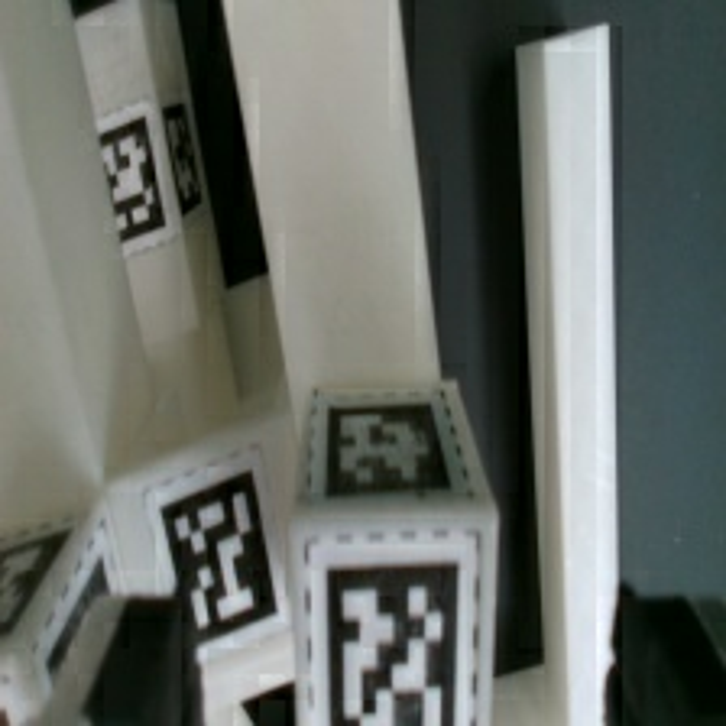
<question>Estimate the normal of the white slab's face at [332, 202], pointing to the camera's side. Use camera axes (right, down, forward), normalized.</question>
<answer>[0.02, 0.30, -0.95]</answer>
